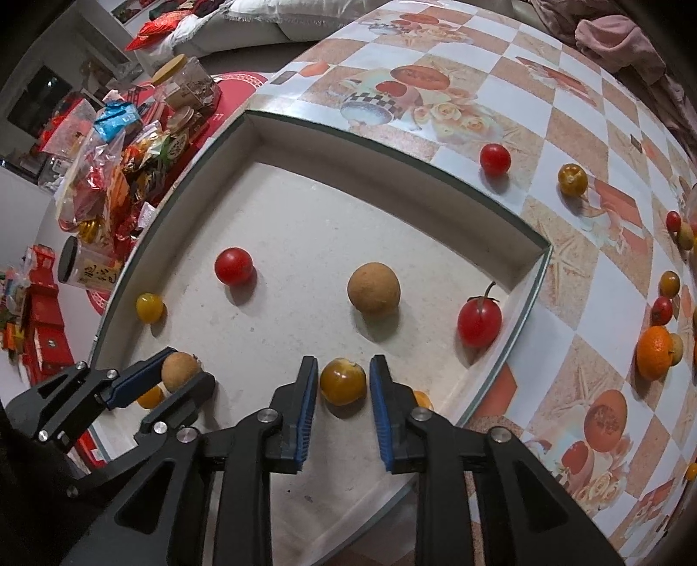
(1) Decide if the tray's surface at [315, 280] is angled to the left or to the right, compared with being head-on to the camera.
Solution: left
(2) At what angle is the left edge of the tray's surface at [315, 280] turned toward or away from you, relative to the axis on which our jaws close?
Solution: 11 degrees away
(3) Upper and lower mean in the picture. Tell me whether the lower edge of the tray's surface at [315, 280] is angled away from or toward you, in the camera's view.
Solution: toward
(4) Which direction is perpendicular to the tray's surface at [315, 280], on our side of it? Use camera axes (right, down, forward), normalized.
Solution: x=-0.17, y=-0.26, z=-0.95
